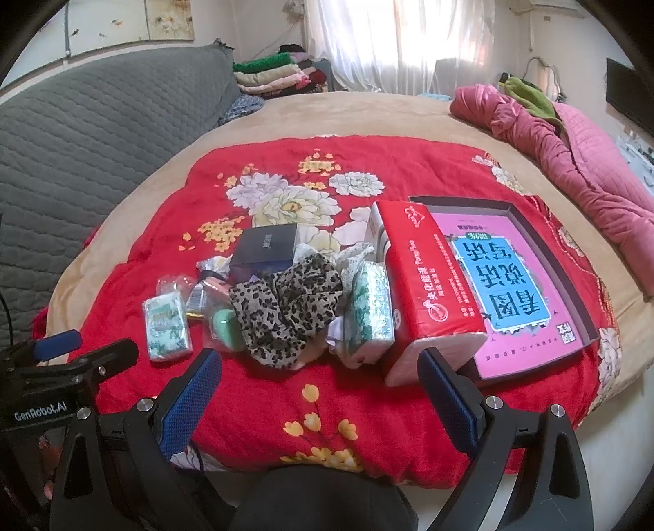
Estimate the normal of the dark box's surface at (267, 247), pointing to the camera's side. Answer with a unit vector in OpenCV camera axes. x=-0.07, y=-0.74, z=-0.66
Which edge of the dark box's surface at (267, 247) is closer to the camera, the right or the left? right
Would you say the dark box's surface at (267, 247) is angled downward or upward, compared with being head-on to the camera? up
